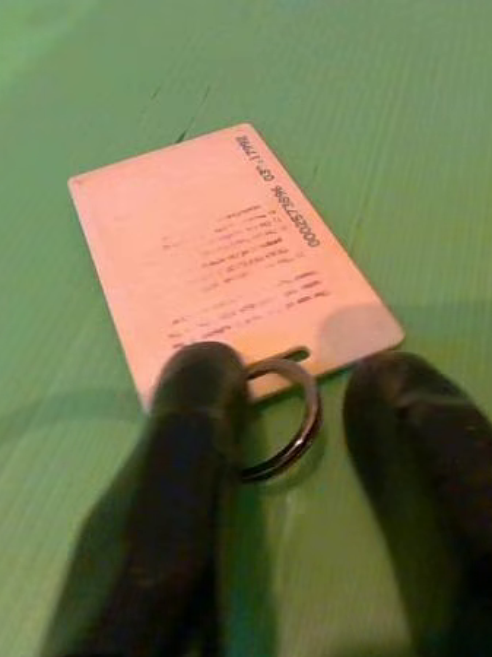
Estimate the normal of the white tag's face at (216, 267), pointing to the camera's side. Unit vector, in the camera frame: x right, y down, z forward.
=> x=-0.14, y=-0.60, z=-0.79
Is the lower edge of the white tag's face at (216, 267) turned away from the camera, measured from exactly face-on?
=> No
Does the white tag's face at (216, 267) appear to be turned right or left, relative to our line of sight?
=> Left
